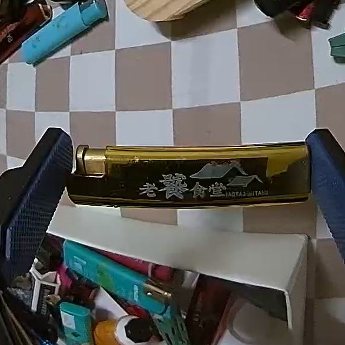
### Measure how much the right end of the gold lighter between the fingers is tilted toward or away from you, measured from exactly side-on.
2 degrees toward

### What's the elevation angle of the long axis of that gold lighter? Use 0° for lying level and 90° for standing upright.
25 degrees

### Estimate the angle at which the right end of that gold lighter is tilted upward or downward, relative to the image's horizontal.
1 degree up

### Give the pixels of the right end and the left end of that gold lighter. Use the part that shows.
x=312, y=172 and x=67, y=175

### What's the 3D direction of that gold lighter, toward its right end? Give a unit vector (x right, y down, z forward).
[1.00, -0.01, -0.07]

